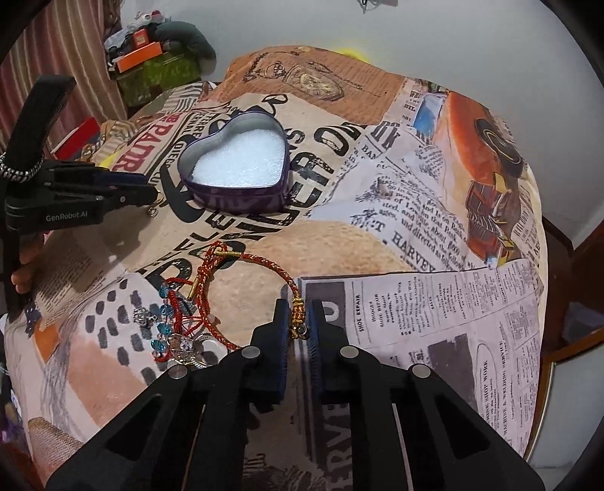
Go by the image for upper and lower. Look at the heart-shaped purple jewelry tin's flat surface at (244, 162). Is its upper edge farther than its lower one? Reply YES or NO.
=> YES
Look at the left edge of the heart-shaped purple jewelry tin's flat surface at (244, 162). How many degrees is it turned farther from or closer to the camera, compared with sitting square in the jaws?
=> 0°
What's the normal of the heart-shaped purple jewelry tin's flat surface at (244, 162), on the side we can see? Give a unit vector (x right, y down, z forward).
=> (0.03, -0.32, -0.95)
